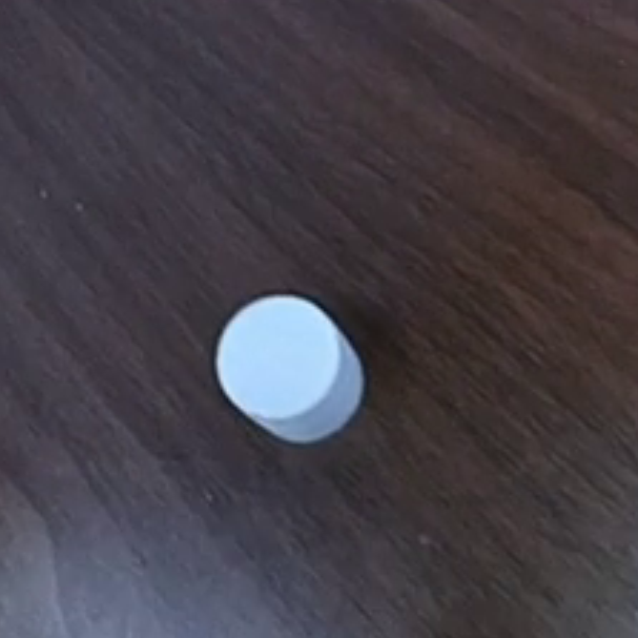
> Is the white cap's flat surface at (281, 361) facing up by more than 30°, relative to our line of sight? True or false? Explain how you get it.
Normal (right, down, forward): (-0.19, -0.28, -0.94)
Result: false
